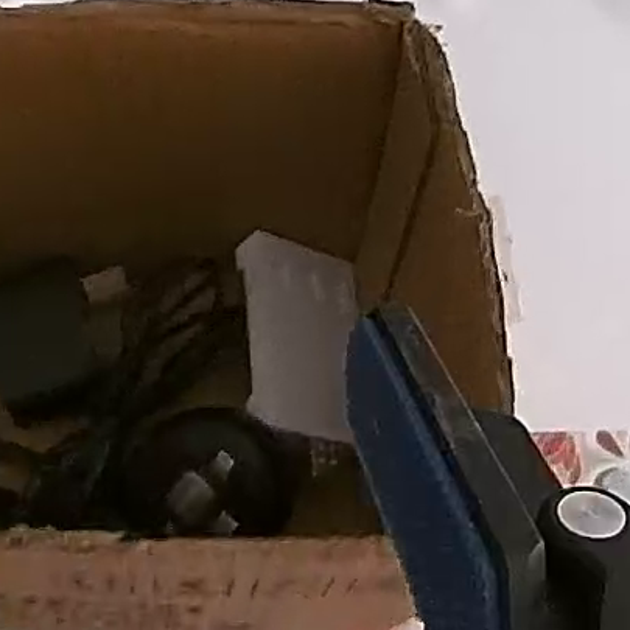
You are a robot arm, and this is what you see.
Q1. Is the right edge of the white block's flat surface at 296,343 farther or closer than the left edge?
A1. farther

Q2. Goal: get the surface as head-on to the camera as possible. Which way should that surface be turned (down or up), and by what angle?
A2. turn it down by 26°

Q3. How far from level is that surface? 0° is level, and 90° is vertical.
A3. 26°

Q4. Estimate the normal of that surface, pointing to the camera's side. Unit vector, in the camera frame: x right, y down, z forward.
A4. [0.52, -0.40, -0.75]

